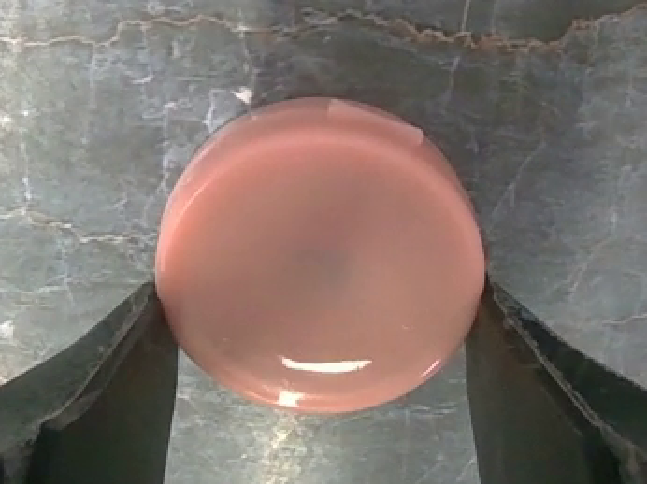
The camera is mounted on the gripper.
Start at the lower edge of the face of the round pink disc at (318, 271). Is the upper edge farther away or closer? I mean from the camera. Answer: Closer.
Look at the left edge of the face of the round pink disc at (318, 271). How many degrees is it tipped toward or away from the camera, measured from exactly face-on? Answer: 1 deg toward the camera.
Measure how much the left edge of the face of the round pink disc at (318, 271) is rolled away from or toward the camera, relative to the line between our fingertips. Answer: 2 deg toward the camera.
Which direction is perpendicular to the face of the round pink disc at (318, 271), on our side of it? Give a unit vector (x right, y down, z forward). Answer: (0.02, 0.33, -0.94)
